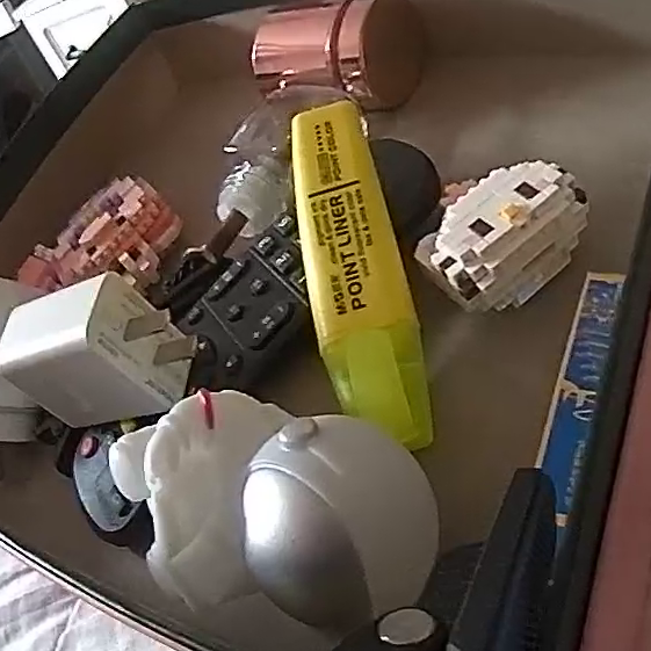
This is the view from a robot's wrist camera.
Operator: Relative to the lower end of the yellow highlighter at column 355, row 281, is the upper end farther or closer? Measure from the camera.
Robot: Farther
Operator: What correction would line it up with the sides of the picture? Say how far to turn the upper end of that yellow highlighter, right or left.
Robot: Turn it right by 11°
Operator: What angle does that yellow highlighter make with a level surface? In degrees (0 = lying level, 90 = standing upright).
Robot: 17°
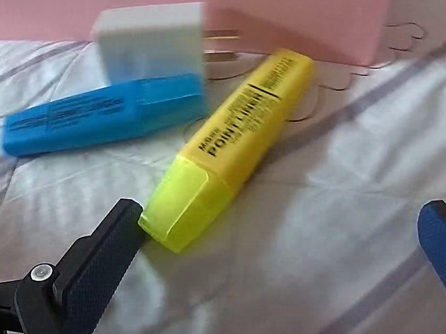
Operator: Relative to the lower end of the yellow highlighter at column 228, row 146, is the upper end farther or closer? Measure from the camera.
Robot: Farther
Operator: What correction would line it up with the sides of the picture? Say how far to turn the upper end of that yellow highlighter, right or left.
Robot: Turn it left by 37°
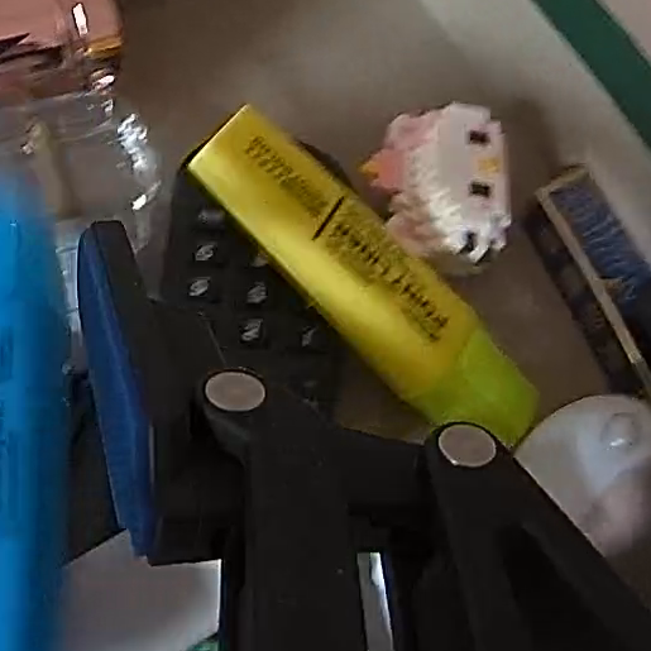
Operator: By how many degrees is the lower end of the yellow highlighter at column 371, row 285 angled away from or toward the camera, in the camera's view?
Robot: Away from the camera by 13°
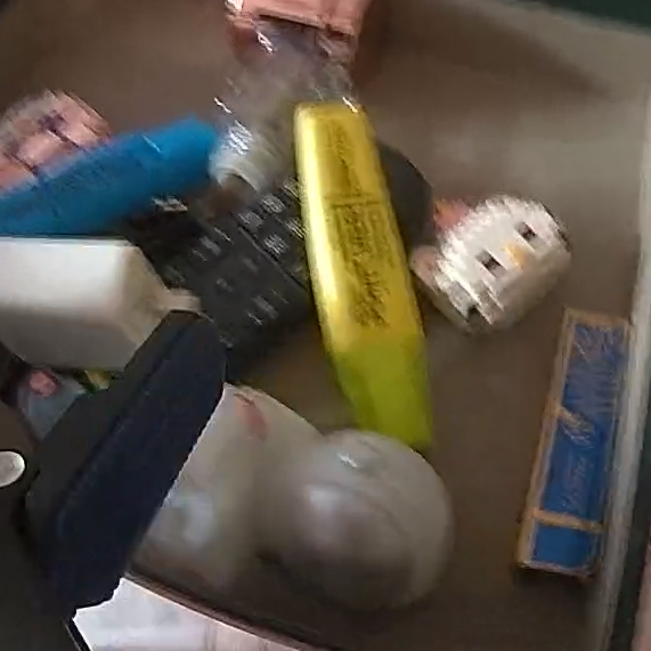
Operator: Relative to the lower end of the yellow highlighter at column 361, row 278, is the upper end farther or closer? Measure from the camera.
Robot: Farther
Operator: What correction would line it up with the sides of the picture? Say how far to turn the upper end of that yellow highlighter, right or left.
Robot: Turn it right by 11°
